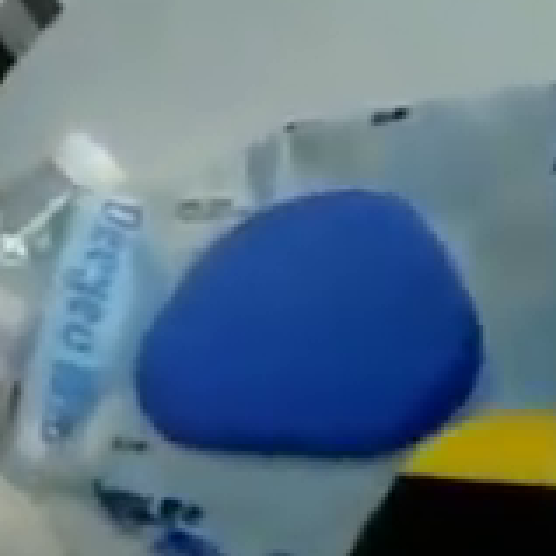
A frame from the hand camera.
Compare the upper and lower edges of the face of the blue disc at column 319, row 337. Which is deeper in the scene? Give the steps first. Normal (right, down, forward): [-0.61, -0.48, -0.63]
Result: The upper edge
